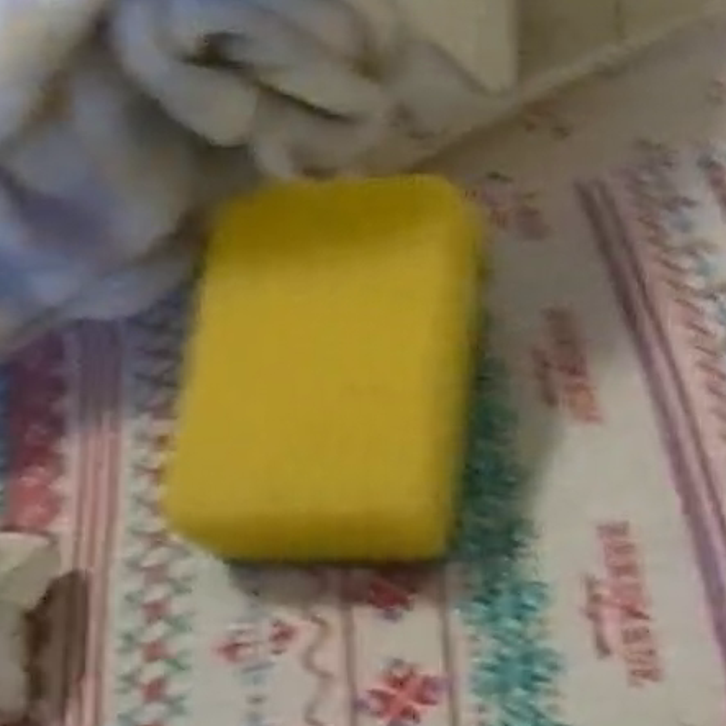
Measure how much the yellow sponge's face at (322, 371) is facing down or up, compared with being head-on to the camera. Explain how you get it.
Normal (right, down, forward): [-0.27, -0.46, -0.84]
Result: up by 28 degrees
